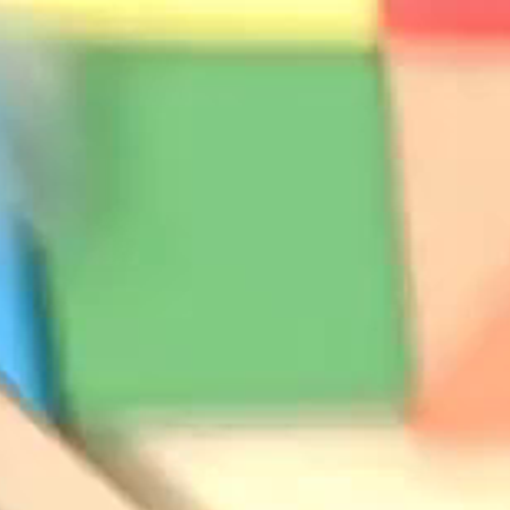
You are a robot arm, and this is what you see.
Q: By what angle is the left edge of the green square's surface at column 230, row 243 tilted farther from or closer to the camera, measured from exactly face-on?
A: 10 degrees farther
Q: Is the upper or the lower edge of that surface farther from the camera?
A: Upper
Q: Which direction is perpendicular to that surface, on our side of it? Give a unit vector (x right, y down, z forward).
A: [-0.15, -0.21, -0.97]
